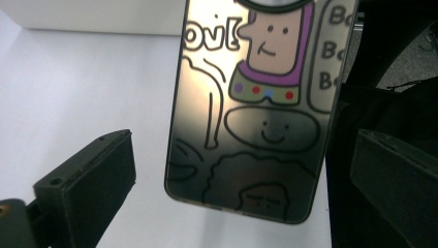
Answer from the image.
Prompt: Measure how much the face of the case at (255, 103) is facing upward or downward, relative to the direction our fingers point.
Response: upward by 9°

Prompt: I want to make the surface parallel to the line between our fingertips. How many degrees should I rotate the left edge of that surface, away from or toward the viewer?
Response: turn it toward the viewer by 8°

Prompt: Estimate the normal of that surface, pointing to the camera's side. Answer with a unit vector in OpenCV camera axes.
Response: (-0.14, 0.14, -0.98)

